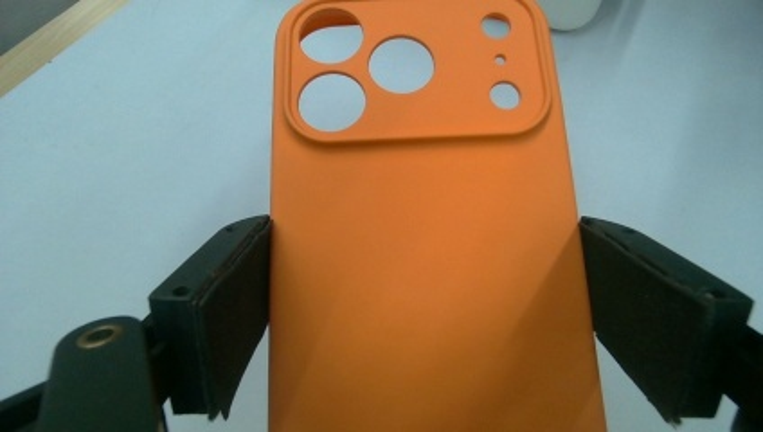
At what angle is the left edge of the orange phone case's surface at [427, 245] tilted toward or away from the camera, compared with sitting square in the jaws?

0 degrees

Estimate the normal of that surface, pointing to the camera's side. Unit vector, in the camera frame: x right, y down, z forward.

(-0.01, -0.19, -0.98)

